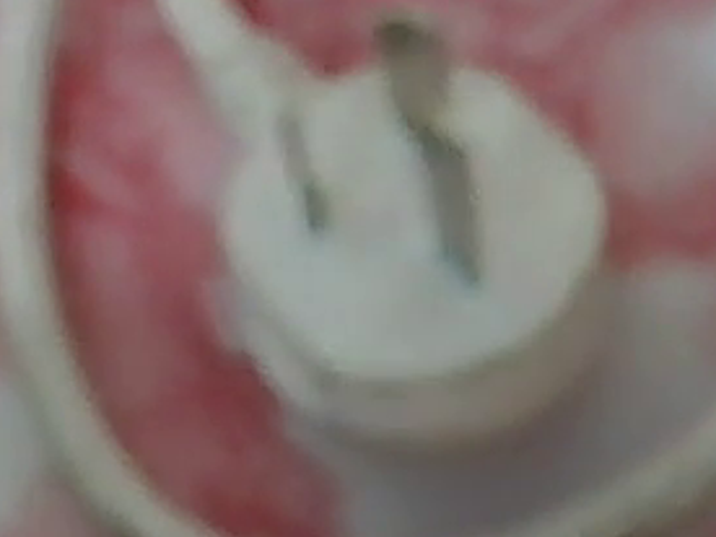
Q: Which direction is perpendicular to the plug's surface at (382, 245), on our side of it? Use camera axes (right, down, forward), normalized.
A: x=-0.41, y=-0.25, z=-0.88
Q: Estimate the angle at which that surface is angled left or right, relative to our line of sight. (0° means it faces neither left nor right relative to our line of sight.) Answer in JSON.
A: {"direction": "left", "degrees": 24}
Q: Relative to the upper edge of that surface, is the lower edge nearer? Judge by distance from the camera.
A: yes
